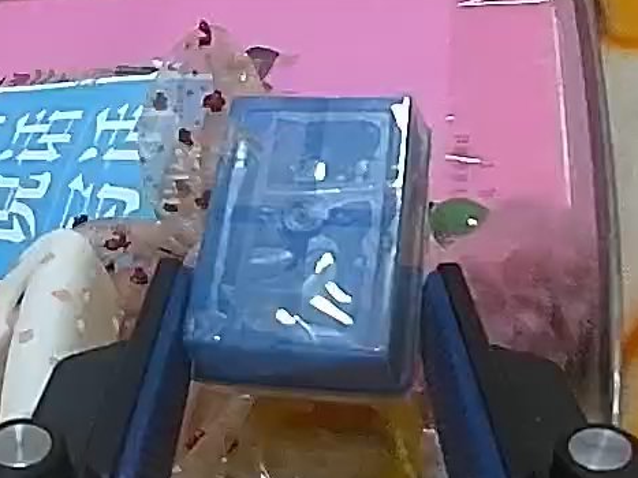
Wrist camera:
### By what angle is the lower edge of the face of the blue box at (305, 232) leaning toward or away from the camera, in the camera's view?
28 deg toward the camera.

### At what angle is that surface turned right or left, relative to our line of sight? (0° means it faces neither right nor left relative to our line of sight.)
9 deg left.

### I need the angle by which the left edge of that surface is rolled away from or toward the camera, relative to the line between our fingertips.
8 deg away from the camera.

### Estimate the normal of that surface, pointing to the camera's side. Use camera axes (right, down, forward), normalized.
[-0.12, -0.45, -0.88]

